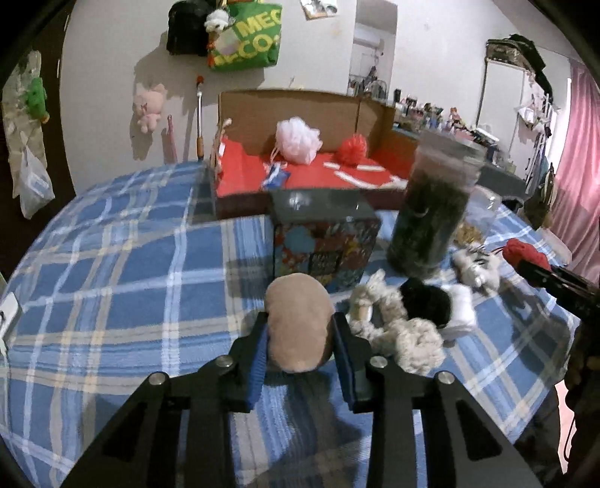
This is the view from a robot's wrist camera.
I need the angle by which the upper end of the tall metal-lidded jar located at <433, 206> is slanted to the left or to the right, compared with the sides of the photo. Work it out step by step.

Ends: upper <452, 133>; lower <407, 276>
Result: to the right by 18°

